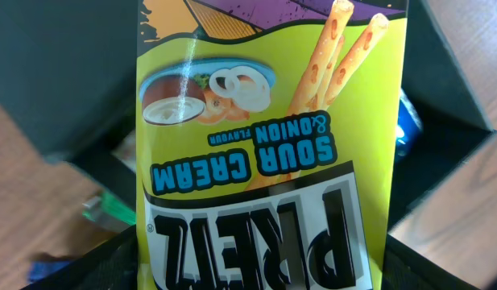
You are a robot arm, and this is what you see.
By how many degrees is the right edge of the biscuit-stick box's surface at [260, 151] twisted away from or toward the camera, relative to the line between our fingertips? 2° toward the camera
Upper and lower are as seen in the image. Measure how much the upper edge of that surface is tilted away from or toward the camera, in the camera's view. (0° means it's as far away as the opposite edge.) 2° toward the camera
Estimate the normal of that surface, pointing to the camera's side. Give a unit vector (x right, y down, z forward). (-0.04, 0.01, -1.00)
